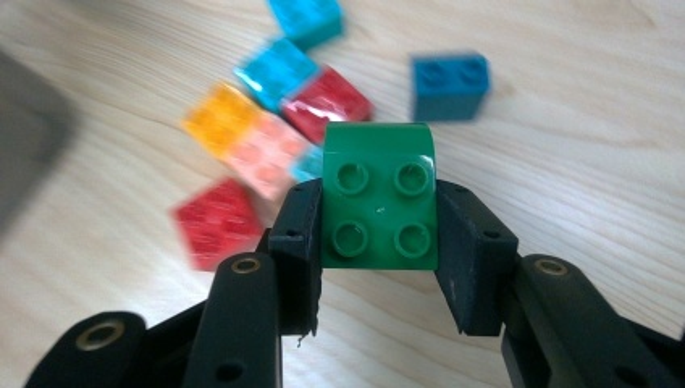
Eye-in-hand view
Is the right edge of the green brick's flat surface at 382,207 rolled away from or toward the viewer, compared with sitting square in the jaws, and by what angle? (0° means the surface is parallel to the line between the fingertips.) 3° toward the viewer.
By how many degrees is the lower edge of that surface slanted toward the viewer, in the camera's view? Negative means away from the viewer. 1
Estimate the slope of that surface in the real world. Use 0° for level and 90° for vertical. 13°.
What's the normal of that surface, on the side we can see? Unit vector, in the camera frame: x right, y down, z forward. x=-0.04, y=-0.06, z=-1.00
